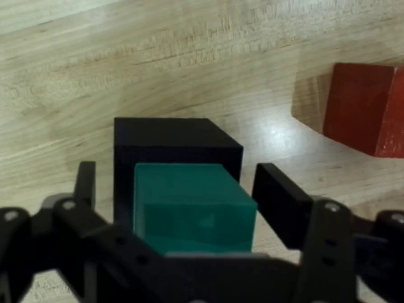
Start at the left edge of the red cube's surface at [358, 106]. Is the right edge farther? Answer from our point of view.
No
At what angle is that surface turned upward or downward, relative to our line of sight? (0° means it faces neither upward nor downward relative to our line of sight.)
Up by 5°
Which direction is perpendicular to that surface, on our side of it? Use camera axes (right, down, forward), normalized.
x=-0.97, y=-0.02, z=-0.25
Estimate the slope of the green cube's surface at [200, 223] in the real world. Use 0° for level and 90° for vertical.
10°
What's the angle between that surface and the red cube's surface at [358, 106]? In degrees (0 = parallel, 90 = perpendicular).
87°
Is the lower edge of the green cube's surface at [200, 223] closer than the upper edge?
No
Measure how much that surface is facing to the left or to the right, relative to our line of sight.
Right by 11°
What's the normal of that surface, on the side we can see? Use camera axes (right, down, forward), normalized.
x=0.20, y=0.14, z=-0.97
